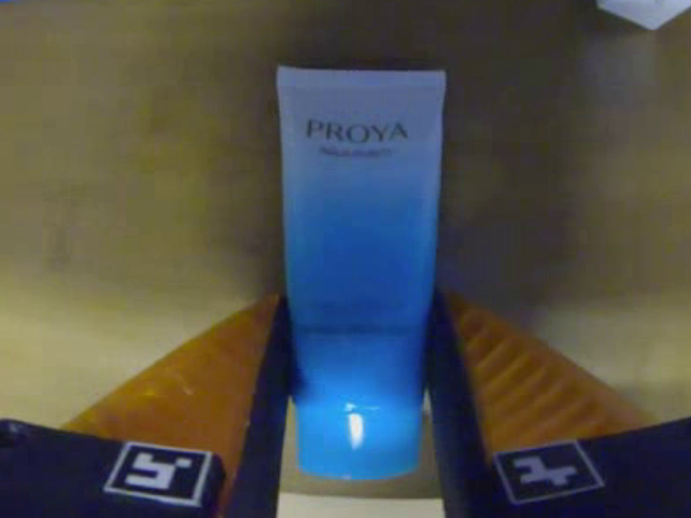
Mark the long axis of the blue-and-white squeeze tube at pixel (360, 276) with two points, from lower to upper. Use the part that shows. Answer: (362, 478) and (358, 68)
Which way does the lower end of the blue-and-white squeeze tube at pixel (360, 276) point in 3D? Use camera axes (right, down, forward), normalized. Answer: x=0.01, y=0.97, z=0.23
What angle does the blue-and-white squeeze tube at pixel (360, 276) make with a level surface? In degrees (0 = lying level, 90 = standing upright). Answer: 19 degrees.
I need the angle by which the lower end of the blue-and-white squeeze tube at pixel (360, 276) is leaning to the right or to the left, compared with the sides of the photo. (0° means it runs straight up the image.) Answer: 1 degree right.
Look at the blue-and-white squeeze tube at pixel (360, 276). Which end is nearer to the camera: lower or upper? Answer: Upper.
